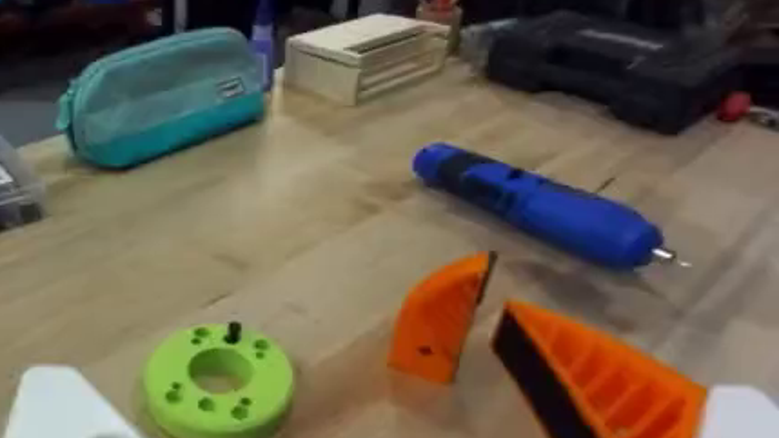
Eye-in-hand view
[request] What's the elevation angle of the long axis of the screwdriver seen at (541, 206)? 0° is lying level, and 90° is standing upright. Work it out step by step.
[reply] Ends: right (683, 270); left (418, 151)
Axis, left to right (right, down, forward): x=0.75, y=0.43, z=-0.50
Up: x=0.17, y=-0.85, z=-0.49
Result: 0°
